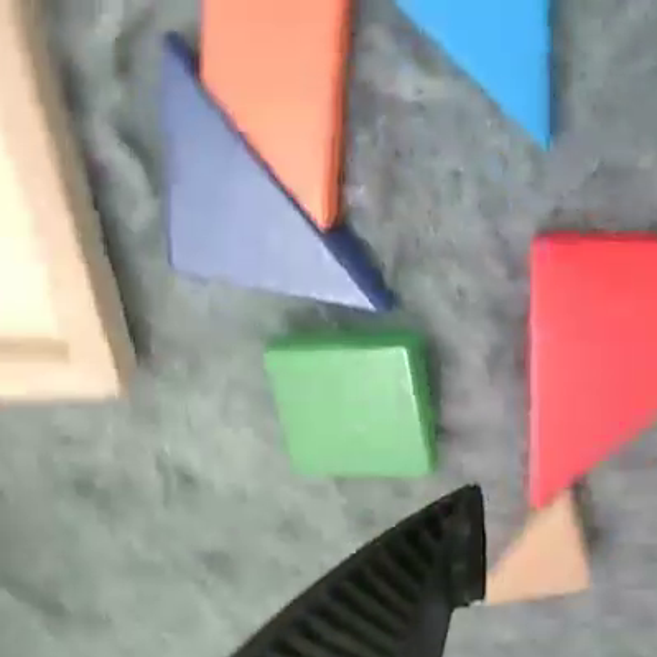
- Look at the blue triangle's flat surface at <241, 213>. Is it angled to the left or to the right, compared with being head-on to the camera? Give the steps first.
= Normal (right, down, forward): [-0.30, 0.38, -0.87]
Result: left
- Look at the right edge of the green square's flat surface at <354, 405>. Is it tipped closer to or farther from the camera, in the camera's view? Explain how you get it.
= Normal (right, down, forward): [-0.36, 0.39, -0.85]
Result: closer
